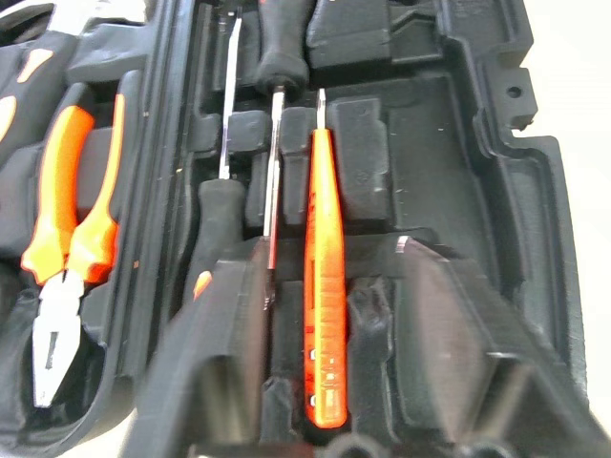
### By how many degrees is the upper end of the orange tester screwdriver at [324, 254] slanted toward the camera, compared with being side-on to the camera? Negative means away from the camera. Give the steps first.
Ends: upper [321, 90]; lower [327, 427]
Axis, lower to upper (right, down, forward): x=0.00, y=-0.96, z=0.29
Result: -16

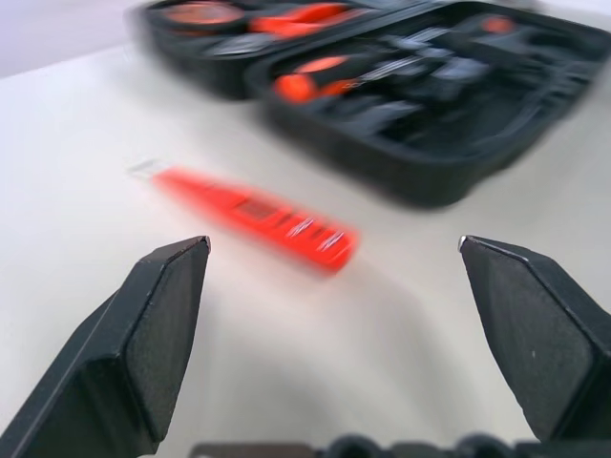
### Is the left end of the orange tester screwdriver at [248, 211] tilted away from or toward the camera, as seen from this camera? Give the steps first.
Ends: left [134, 165]; right [352, 254]
Axis, right to left (right, down, forward): x=-0.84, y=-0.34, z=0.43
Result: away from the camera

